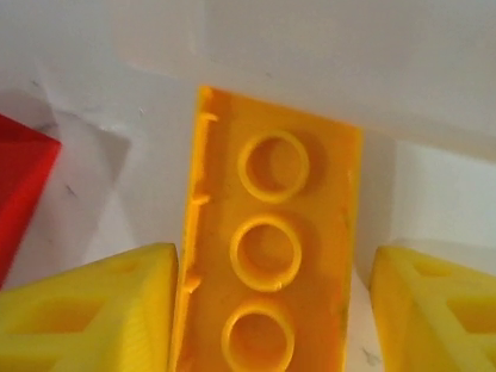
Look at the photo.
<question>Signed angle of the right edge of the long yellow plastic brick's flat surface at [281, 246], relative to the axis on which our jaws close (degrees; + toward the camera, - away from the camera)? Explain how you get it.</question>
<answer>Normal (right, down, forward): x=-0.18, y=0.09, z=-0.98
Line between the fingertips: x=1.00, y=0.01, z=-0.07
Result: 7</answer>
